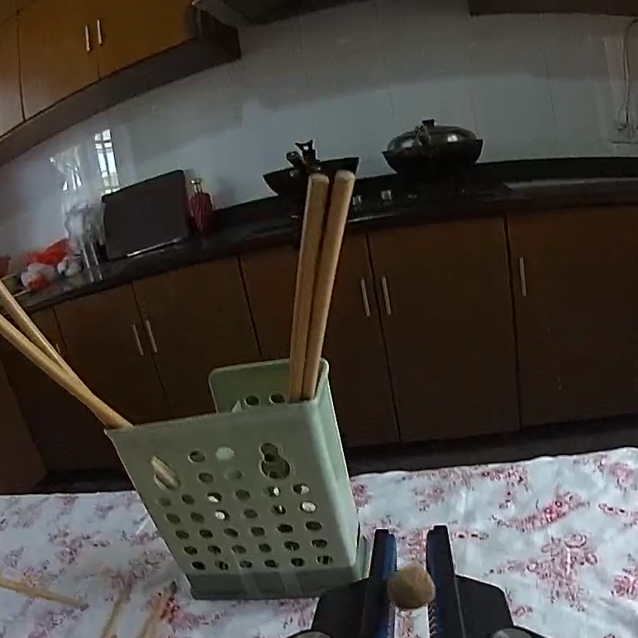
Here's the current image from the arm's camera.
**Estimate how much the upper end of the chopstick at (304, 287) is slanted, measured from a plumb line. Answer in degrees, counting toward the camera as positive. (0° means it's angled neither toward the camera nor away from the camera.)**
24

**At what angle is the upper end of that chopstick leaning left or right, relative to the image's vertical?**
Right by 7 degrees

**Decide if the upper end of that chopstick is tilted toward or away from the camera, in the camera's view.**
Toward

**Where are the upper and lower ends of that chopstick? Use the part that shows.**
(321, 173) and (293, 401)

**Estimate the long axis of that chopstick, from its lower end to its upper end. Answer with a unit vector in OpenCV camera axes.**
[0.11, -0.80, -0.59]

